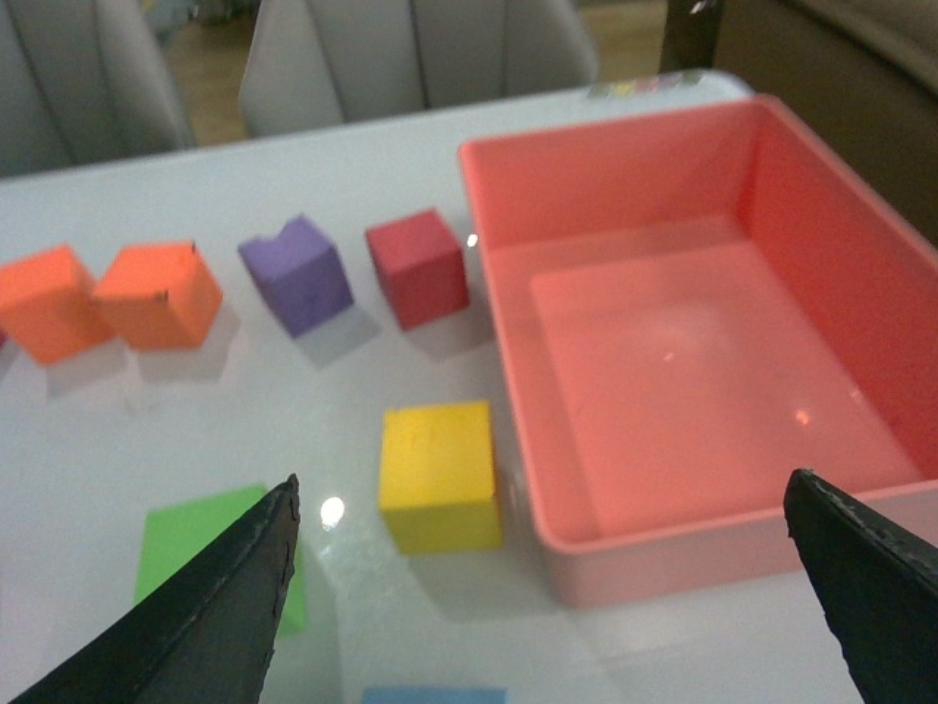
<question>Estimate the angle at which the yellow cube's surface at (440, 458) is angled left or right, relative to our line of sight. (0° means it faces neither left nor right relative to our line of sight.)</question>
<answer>Left by 11°.</answer>
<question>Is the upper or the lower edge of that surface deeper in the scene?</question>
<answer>Upper.</answer>
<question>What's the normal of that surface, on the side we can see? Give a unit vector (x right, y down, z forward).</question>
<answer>x=-0.13, y=-0.64, z=-0.75</answer>
